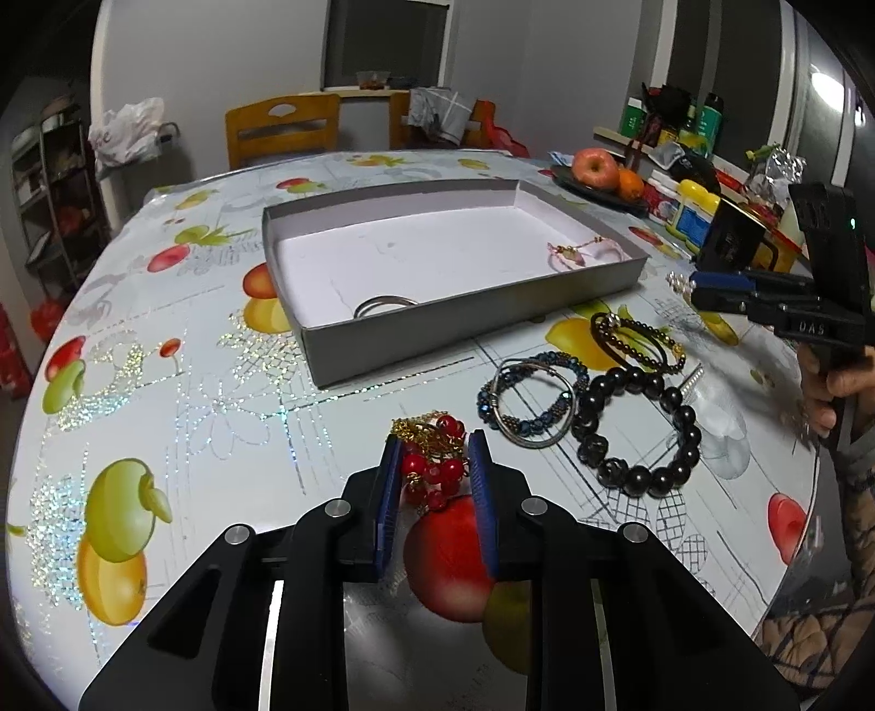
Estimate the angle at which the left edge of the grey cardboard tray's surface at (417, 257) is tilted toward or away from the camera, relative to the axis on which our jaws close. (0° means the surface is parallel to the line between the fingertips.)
toward the camera by 5 deg
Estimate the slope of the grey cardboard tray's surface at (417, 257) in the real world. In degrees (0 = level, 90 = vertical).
0 deg
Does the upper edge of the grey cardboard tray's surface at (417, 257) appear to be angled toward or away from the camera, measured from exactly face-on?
away from the camera
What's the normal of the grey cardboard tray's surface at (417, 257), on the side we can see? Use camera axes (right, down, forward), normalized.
[0.10, -0.71, -0.70]
